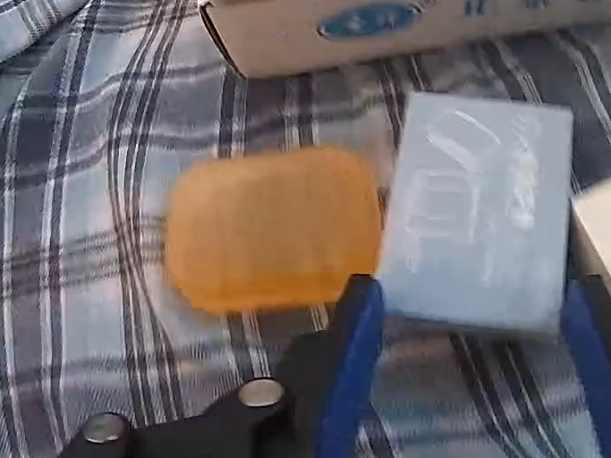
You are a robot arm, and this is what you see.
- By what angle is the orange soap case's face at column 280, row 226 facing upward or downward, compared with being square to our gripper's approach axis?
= Upward by 44 degrees.
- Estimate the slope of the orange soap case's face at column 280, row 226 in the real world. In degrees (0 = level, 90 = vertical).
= 1 degree.
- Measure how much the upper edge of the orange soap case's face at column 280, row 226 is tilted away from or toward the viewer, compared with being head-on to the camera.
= Away from the viewer by 21 degrees.
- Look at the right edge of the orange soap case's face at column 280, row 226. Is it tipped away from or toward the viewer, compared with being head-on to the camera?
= Toward the viewer.
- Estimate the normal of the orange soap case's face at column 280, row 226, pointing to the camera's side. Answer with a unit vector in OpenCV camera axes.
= x=-0.22, y=-0.34, z=-0.91
